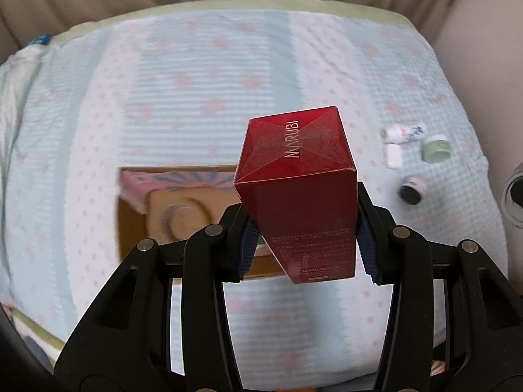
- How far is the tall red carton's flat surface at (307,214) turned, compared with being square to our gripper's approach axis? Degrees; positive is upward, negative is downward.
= -13
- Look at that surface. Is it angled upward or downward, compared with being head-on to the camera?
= down
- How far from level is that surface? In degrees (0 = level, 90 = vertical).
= 57°
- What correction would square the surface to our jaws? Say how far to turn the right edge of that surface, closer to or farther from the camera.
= turn it closer to the camera by 2°
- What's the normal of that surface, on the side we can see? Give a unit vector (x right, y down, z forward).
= [-0.12, 0.70, -0.70]
